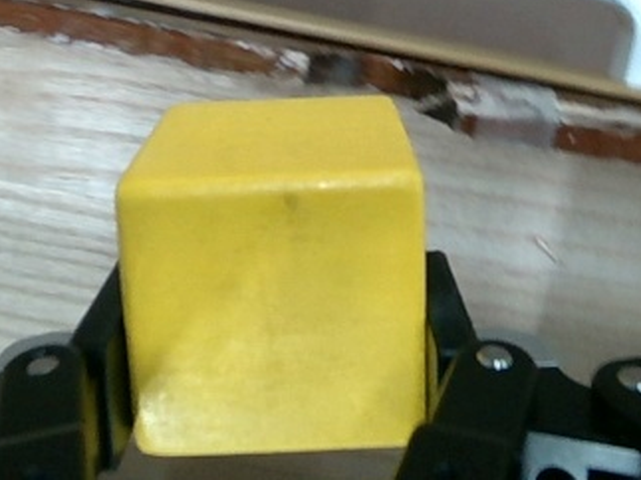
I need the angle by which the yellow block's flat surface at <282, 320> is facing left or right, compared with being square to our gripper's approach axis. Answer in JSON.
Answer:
{"direction": "right", "degrees": 1}
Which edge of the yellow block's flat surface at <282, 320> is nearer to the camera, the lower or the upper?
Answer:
The upper edge
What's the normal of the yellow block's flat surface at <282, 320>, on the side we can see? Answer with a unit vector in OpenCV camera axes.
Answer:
[0.01, 0.37, -0.93]
